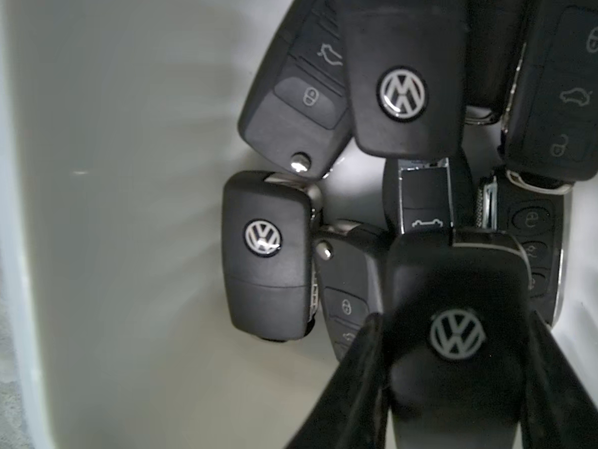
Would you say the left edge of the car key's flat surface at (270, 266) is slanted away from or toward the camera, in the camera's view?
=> Away from the camera
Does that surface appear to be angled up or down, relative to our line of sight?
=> Down
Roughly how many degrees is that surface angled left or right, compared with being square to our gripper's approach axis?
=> 3 degrees right
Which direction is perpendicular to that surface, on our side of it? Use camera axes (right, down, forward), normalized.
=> [-0.33, 0.35, -0.88]
